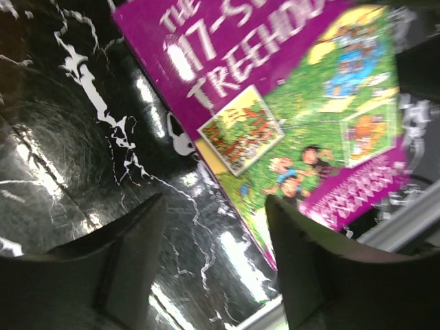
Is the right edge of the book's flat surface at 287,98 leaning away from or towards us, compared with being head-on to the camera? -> away
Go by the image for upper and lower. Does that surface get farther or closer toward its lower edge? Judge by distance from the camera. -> farther
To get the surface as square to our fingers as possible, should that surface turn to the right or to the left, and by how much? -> turn it 17° left
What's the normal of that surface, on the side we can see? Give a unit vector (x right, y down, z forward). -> x=0.26, y=0.37, z=-0.89
